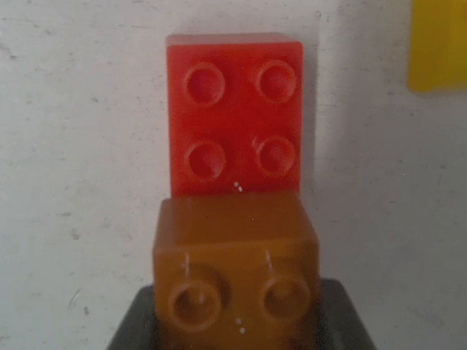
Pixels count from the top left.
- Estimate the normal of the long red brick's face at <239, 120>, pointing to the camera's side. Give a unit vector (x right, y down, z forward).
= x=0.17, y=0.33, z=-0.93
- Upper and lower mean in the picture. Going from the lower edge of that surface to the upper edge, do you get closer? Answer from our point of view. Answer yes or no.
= yes
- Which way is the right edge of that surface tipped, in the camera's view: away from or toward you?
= away
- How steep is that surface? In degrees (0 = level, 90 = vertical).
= 6 degrees
